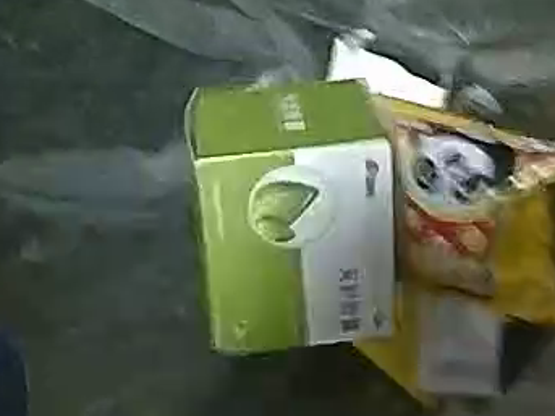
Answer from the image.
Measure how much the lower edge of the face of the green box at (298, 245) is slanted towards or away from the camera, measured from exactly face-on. away by 19°
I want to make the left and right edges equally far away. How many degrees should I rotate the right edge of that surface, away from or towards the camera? turn it towards the camera by 1°
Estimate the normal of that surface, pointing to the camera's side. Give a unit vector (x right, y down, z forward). [0.00, 0.28, -0.96]
